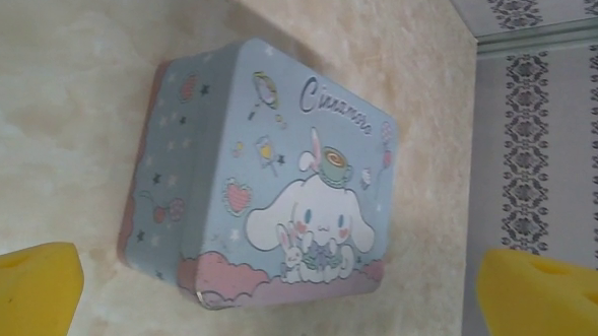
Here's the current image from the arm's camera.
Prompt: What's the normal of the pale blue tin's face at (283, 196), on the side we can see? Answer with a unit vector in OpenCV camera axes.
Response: x=0.78, y=0.05, z=-0.62

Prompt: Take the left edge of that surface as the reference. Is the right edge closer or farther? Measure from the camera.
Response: farther

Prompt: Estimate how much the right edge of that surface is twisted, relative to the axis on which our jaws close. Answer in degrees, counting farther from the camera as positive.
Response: 48

